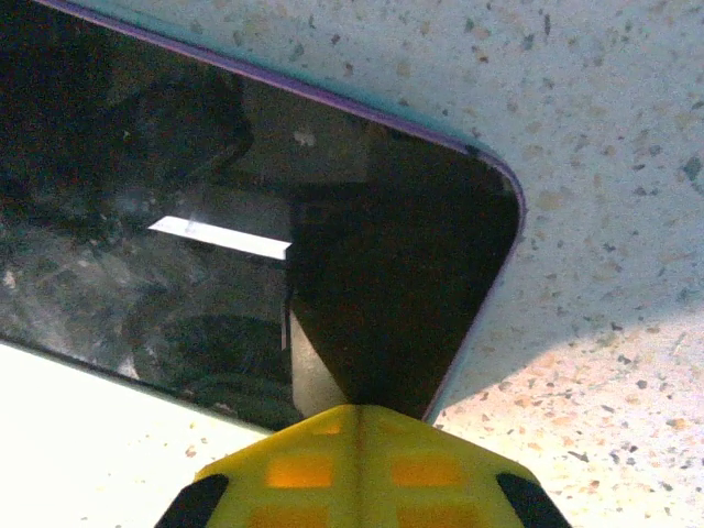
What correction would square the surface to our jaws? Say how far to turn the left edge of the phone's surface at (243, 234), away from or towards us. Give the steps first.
Normal (right, down, forward): (-0.10, 0.30, -0.95)
Line between the fingertips: (1.00, -0.01, -0.01)
Result: turn it 5 degrees towards us

